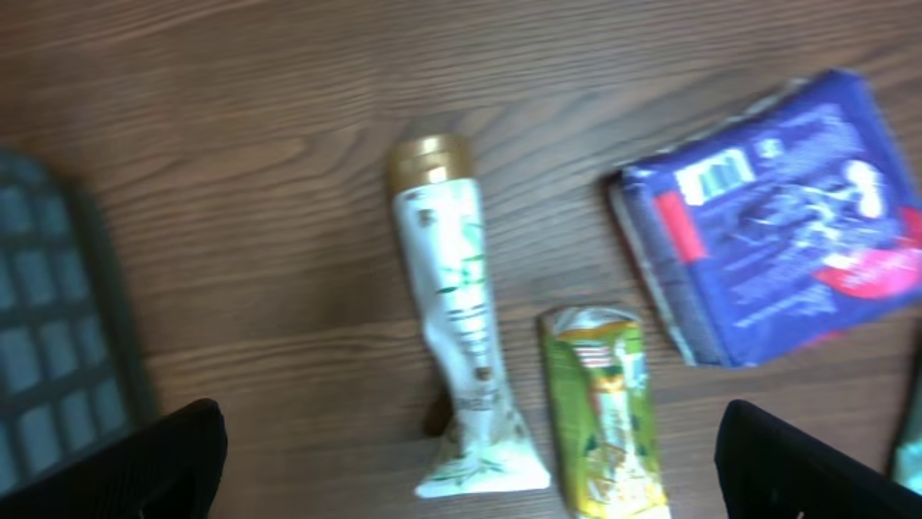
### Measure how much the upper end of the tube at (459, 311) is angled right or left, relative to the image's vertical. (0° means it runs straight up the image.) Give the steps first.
Ends: upper (418, 138); lower (503, 496)
Result: 13 degrees left

